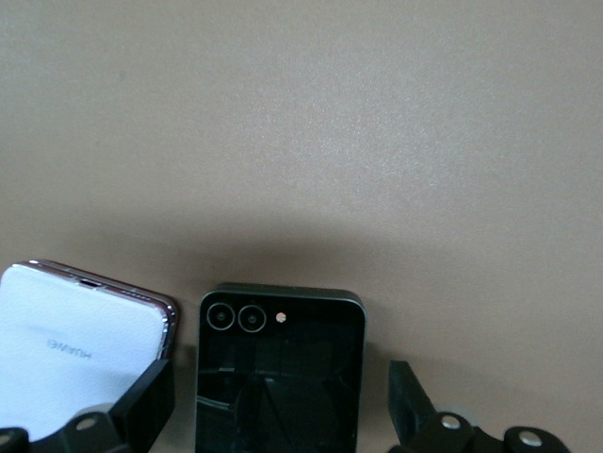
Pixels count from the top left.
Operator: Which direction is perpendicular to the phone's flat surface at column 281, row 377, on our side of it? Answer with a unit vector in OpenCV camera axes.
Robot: (-0.03, 0.06, -1.00)
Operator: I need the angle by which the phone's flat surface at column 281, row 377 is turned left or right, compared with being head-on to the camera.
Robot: Left by 5°
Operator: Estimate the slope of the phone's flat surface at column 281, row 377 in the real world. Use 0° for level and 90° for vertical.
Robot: 2°
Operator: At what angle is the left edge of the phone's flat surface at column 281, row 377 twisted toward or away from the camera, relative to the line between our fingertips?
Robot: Away from the camera by 1°
